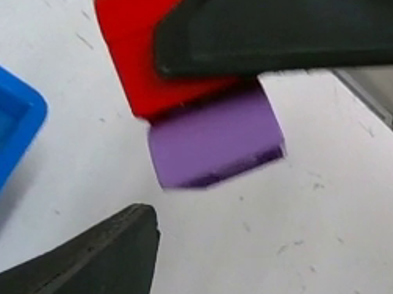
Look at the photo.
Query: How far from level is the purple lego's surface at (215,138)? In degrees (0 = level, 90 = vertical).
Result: 45 degrees
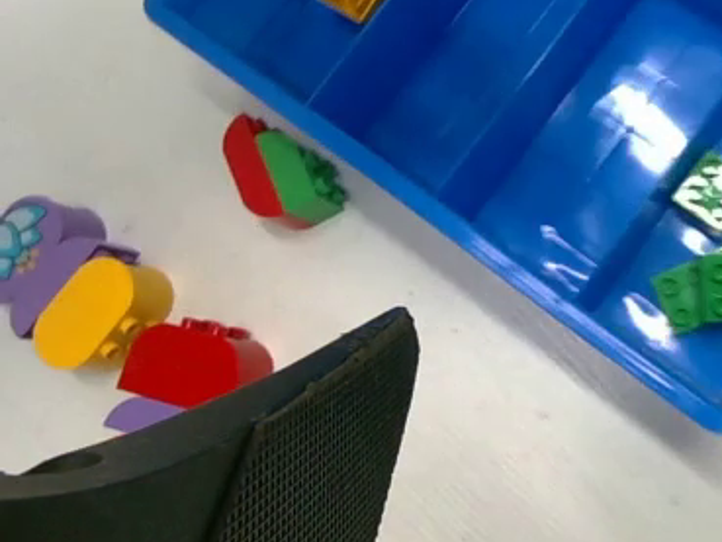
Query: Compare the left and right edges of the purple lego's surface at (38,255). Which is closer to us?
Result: Right
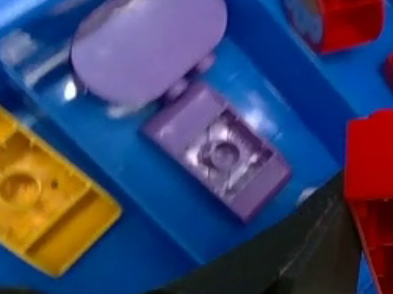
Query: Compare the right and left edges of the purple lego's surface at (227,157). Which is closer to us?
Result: Left
